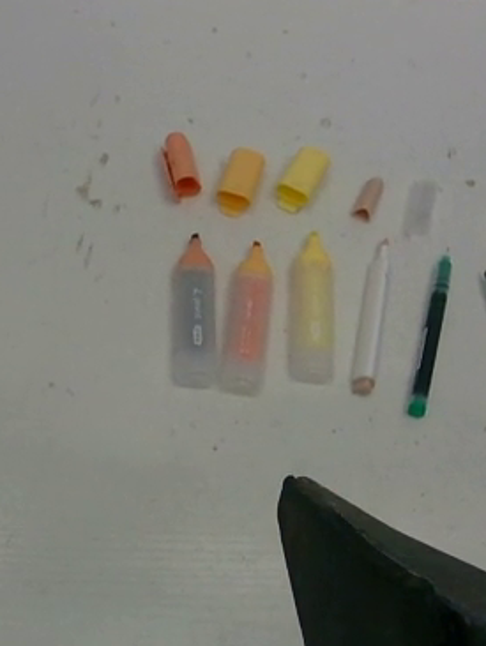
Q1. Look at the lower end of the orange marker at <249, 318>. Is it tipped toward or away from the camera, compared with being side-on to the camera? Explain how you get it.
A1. Ends: lower <241, 393>; upper <256, 242>
Axis, upper to lower (right, down, forward): [-0.09, 0.88, -0.47]
Result: toward

